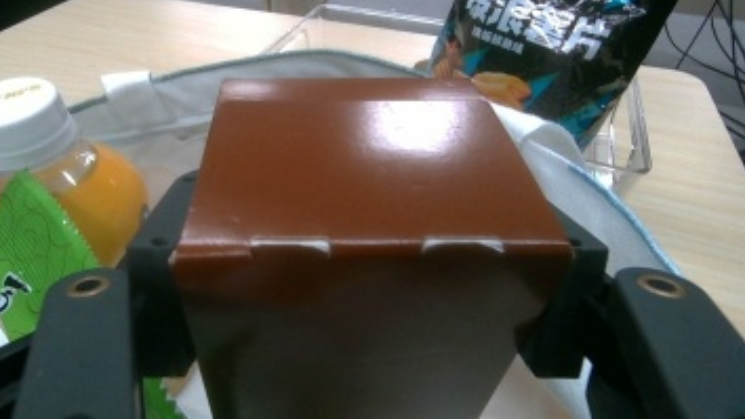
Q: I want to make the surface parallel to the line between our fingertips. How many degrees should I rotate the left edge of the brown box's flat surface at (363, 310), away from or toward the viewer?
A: turn it 2° away from the viewer
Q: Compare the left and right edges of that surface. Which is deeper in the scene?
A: right
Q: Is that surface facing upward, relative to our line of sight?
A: no
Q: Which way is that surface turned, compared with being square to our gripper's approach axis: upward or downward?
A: down
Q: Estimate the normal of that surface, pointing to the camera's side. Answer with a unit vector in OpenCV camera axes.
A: [0.15, 0.67, -0.73]
